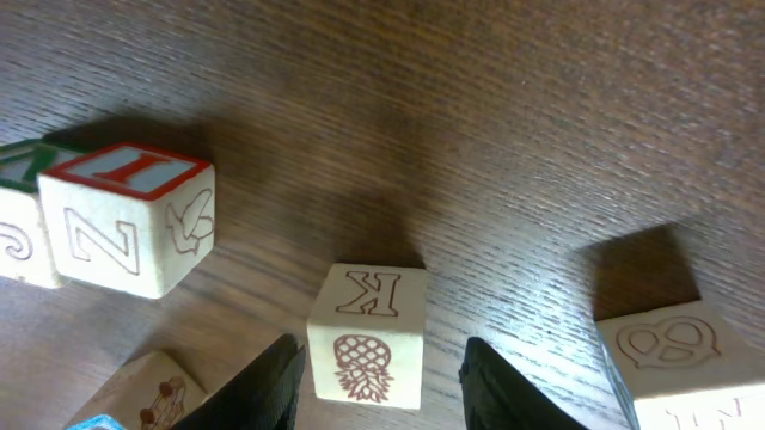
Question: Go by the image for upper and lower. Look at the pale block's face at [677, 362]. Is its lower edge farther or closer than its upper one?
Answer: closer

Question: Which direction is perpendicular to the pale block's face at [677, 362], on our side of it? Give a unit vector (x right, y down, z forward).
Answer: (-0.37, -0.87, -0.32)

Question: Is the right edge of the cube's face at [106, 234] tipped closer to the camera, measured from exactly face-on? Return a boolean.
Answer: true

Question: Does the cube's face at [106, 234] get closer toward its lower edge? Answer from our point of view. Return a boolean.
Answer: false

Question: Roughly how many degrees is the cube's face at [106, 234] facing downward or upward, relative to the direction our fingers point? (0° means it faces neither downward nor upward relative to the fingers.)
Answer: down by 1 deg

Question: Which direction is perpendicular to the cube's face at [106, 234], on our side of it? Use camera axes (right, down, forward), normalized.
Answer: (-0.12, 0.42, -0.90)

